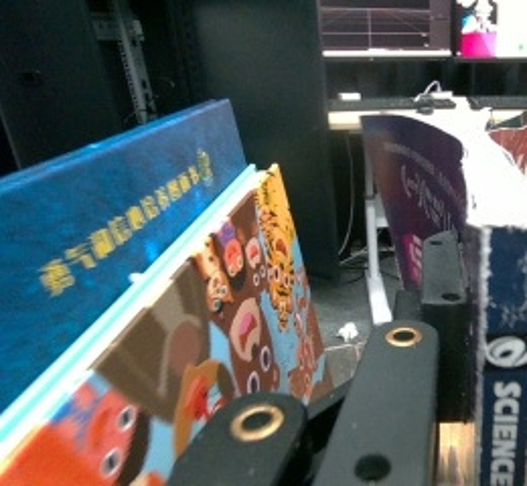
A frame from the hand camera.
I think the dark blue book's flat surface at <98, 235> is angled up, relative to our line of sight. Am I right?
yep
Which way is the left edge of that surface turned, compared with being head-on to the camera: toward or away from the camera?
toward
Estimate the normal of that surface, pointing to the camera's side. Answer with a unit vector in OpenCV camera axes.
(0.94, -0.12, -0.31)
